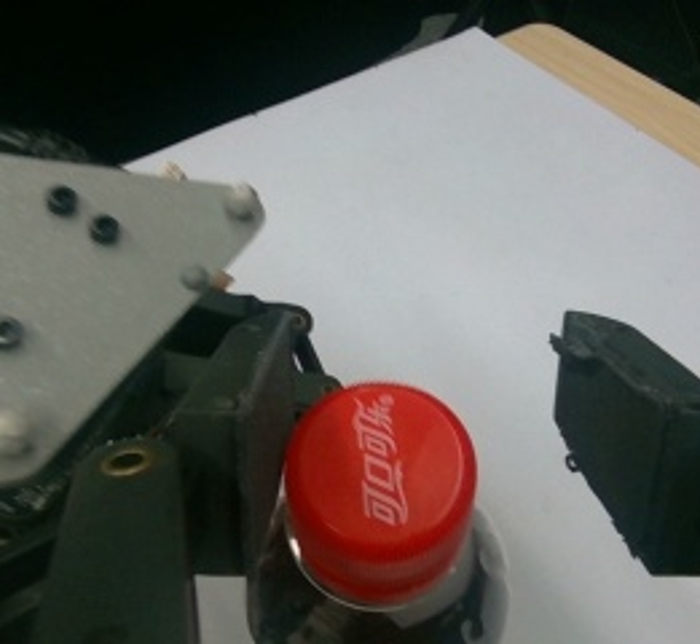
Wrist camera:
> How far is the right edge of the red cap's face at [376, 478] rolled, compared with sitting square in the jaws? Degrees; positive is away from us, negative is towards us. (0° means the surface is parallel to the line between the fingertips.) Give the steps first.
Normal (right, down, forward): (-0.03, -0.69, -0.73)
Line between the fingertips: (1.00, 0.01, -0.03)
Result: 0
